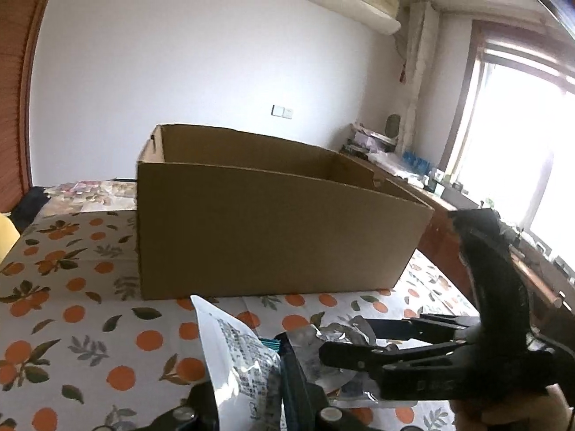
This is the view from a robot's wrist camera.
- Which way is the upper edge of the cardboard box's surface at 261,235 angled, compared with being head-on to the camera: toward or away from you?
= toward
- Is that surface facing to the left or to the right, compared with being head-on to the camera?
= right
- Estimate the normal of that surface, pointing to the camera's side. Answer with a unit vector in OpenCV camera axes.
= [0.36, 0.48, -0.80]
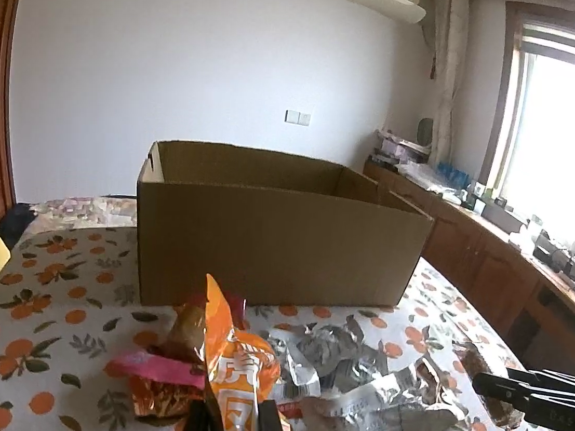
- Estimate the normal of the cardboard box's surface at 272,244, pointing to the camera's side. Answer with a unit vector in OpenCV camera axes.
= [0.31, 0.41, -0.86]
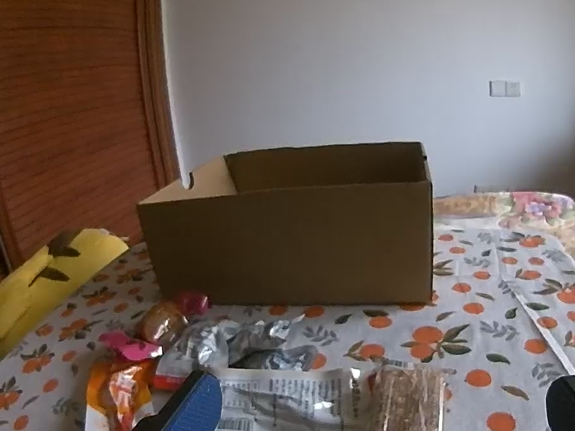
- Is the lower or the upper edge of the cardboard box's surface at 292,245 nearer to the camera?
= upper
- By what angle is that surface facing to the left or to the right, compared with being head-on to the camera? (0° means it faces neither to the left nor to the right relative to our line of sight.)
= left by 16 degrees
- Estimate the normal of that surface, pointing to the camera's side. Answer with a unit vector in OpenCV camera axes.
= [-0.26, 0.37, -0.89]
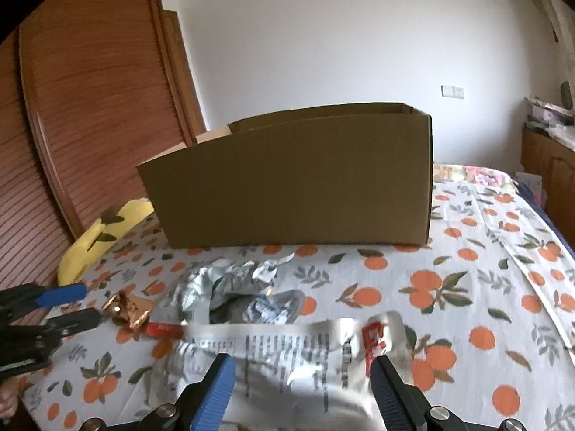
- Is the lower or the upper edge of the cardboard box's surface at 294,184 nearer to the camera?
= upper
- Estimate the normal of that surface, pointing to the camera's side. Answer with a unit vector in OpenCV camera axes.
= [-0.27, 0.48, -0.83]
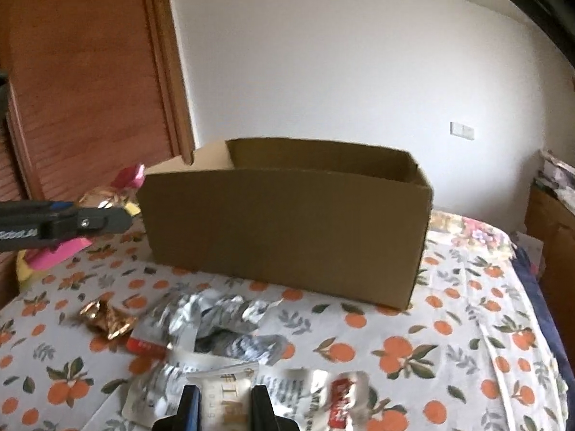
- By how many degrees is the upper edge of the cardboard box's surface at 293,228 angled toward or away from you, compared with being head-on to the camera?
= toward by 26 degrees
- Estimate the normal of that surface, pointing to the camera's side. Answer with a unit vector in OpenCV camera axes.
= [-0.29, 0.38, -0.88]
